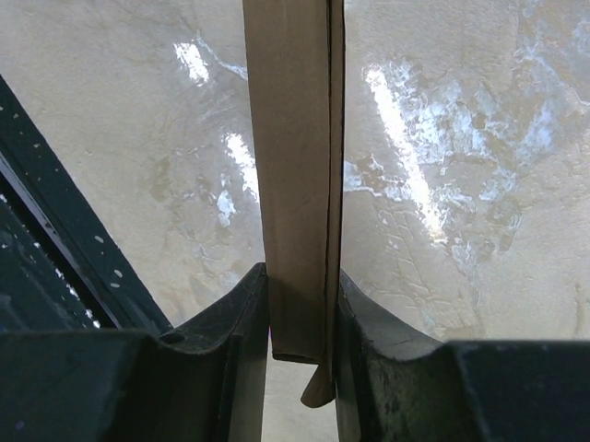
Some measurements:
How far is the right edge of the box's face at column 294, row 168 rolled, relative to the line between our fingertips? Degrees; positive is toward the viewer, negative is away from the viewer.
8
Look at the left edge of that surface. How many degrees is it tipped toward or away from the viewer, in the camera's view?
9° away.
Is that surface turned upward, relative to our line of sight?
No.
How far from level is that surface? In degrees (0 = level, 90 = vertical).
5°.
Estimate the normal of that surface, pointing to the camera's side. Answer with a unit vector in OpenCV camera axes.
x=-0.15, y=0.32, z=-0.93
